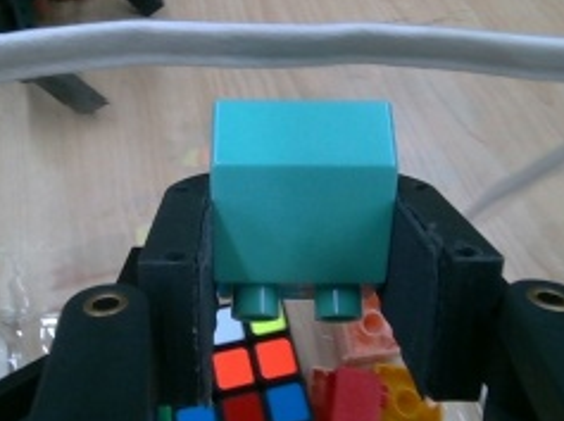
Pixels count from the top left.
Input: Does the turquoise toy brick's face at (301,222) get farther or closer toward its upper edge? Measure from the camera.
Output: closer
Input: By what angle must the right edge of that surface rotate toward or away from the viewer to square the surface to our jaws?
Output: turn it away from the viewer by 2°
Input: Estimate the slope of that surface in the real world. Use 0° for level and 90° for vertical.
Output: 41°
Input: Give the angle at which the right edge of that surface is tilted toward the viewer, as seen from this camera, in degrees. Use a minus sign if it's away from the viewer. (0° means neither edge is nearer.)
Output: -4
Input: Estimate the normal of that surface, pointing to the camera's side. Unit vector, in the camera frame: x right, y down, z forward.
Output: [0.03, 0.27, -0.96]
